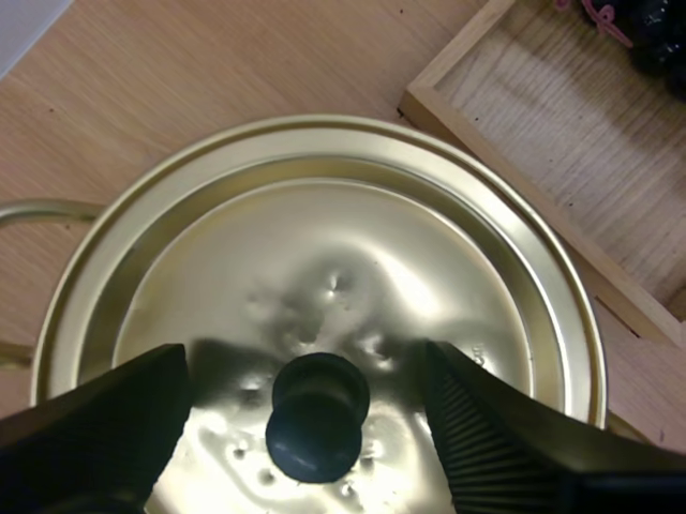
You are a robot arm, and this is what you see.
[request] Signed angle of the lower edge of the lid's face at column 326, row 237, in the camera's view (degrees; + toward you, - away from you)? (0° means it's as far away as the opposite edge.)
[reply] 4
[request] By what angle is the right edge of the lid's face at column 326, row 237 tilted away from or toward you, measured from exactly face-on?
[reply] 2 degrees toward me.
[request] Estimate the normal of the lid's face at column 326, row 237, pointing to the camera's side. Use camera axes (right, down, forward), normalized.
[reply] [0.00, -0.02, -1.00]
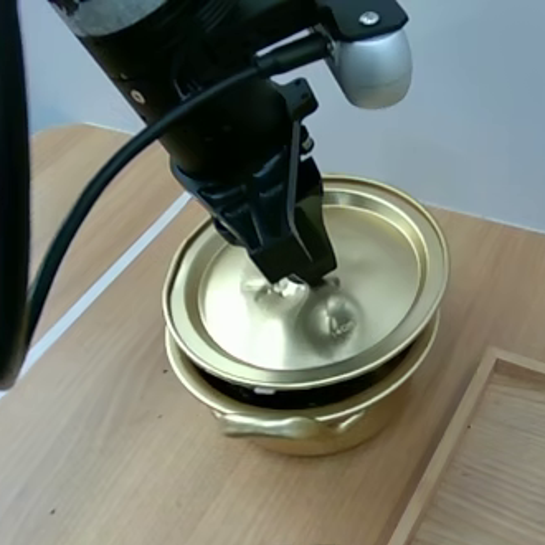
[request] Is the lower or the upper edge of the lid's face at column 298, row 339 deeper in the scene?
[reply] The upper edge.
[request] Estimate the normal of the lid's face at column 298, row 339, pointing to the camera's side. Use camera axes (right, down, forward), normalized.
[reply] [-0.18, -0.74, -0.65]
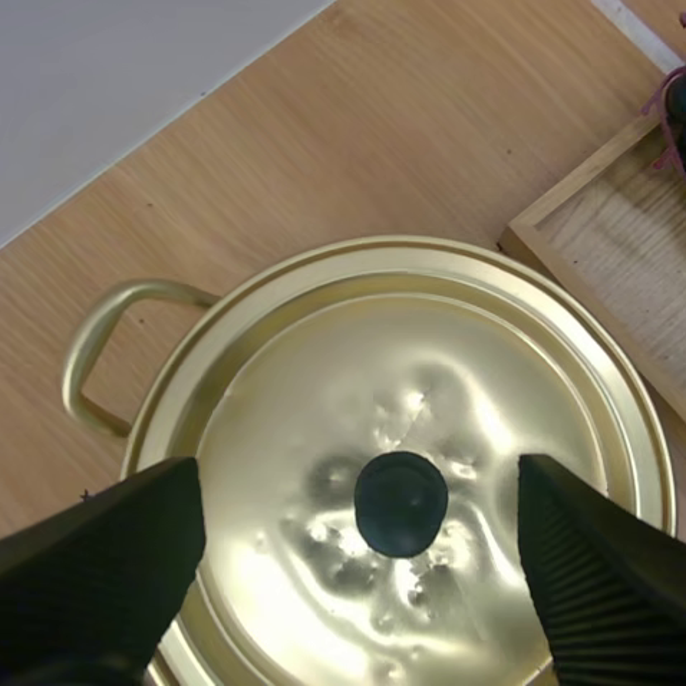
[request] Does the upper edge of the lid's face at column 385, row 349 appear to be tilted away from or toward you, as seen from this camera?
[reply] Away from me.
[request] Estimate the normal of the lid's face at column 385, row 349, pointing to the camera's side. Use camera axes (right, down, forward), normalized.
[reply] [-0.10, -0.18, -0.98]
